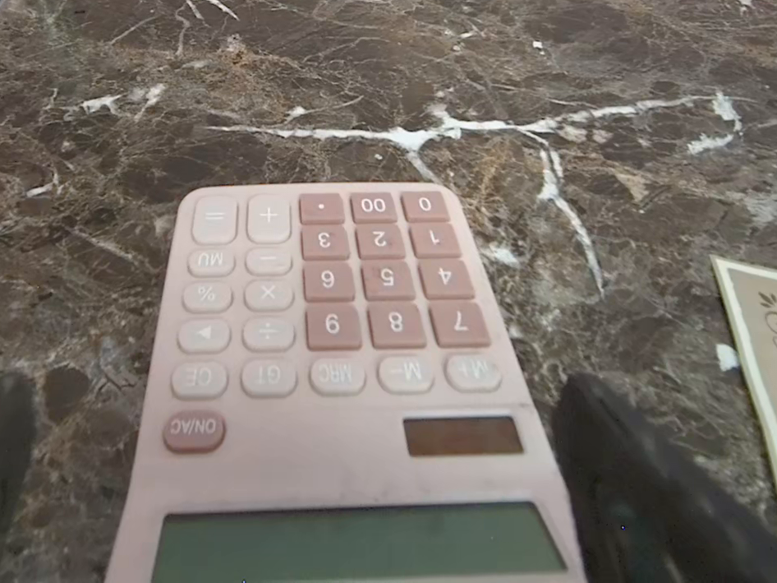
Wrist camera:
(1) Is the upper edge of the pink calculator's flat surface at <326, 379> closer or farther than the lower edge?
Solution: Farther
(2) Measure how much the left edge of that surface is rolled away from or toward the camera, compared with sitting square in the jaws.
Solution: Toward by 1 deg
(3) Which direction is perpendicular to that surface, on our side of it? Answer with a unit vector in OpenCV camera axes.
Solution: x=0.13, y=-0.61, z=-0.79
